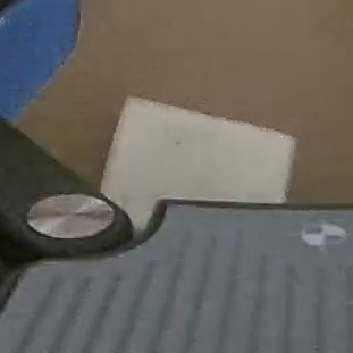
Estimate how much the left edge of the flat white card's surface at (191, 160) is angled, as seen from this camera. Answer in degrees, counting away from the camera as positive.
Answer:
-1
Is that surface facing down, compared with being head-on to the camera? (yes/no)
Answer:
no
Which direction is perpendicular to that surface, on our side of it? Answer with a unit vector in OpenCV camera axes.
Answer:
[0.00, -0.24, -0.97]
